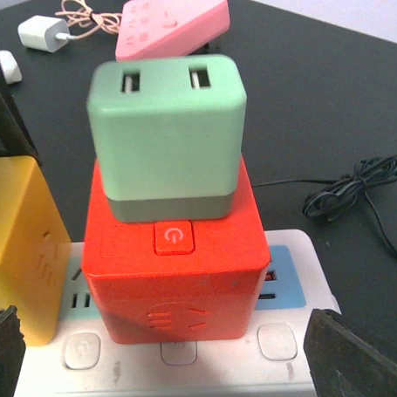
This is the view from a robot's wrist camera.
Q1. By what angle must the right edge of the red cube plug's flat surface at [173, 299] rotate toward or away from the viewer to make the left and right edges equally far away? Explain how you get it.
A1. Normal (right, down, forward): (0.11, 0.72, -0.68)
Result: Turn it 7° toward the viewer

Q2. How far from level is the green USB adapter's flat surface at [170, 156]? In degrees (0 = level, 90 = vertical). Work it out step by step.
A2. Normal (right, down, forward): (0.11, 0.70, -0.70)
Up: (0.03, -0.67, -0.74)
Result: 87°

